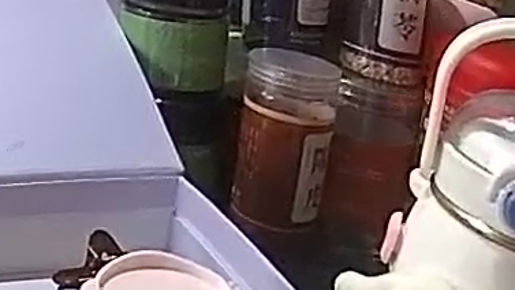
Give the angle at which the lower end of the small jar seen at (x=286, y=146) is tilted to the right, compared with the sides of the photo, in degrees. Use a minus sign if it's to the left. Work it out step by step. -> Ends: lower (x=272, y=242); upper (x=296, y=50)
Result: -7
